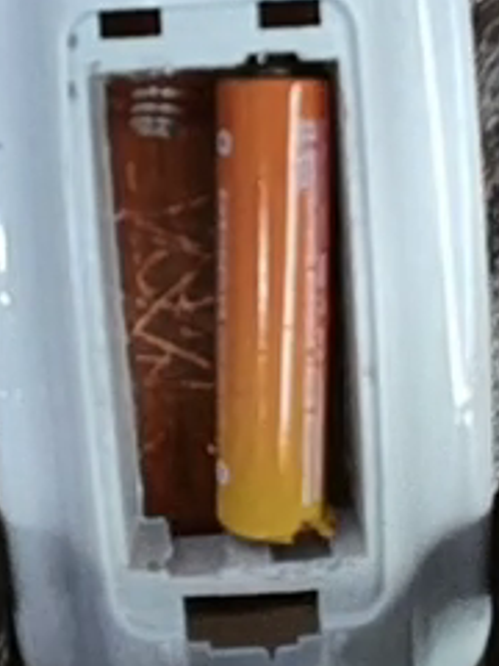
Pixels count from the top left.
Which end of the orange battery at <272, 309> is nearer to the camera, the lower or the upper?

upper

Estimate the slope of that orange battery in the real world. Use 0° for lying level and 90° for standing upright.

8°

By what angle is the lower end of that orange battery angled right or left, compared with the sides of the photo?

2° left

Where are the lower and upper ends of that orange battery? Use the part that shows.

<262, 541> and <279, 75>

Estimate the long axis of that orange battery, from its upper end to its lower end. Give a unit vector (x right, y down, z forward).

x=-0.03, y=0.97, z=0.23

